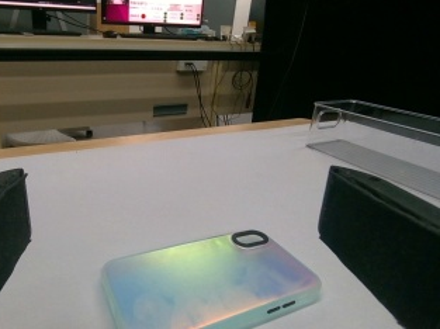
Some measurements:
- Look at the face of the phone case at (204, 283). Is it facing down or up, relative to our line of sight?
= Up.
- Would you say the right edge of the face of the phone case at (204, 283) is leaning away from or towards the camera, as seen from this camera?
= Away.
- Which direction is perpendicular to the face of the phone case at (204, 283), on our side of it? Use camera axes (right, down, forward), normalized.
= (0.14, -0.88, -0.45)
